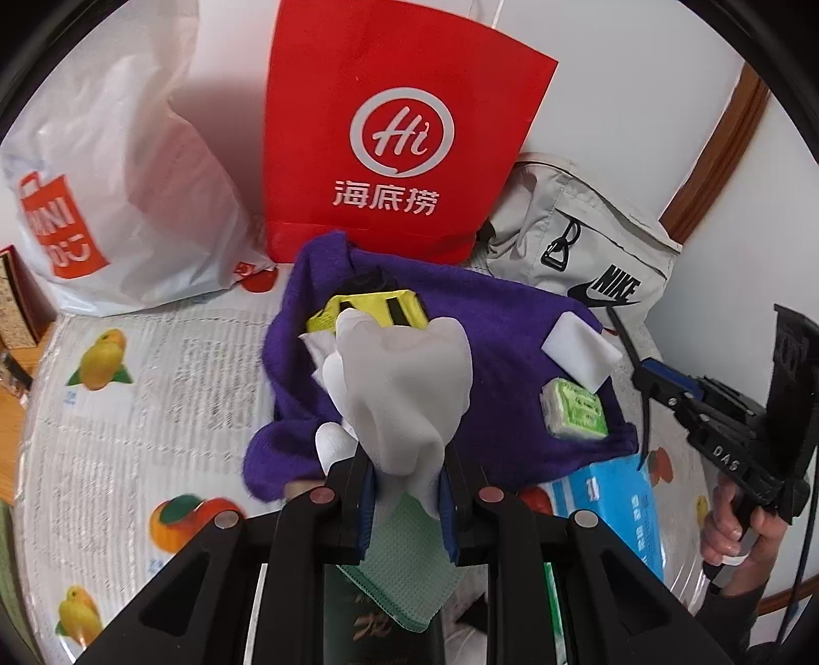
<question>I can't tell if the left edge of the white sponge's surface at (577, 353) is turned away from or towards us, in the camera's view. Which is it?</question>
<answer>Away.</answer>
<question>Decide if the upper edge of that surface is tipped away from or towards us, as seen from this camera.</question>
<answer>Towards.</answer>
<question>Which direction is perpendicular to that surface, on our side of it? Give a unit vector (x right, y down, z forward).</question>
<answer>[-0.69, 0.11, -0.71]</answer>
